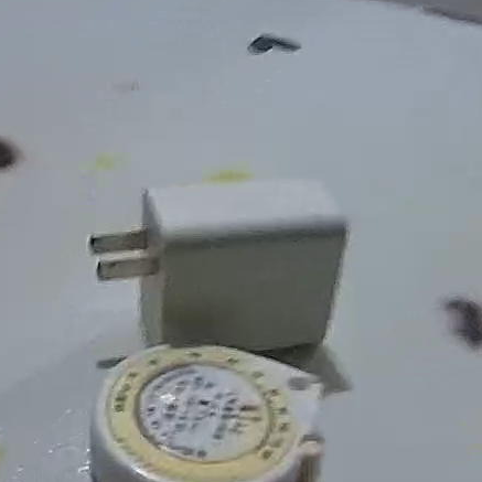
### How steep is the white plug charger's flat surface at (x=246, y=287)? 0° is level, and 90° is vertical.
88 degrees

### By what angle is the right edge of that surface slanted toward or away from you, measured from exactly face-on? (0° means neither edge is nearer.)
19 degrees away from me

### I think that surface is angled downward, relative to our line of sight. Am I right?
yes

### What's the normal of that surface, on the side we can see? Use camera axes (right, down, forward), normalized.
(0.26, 0.51, -0.82)

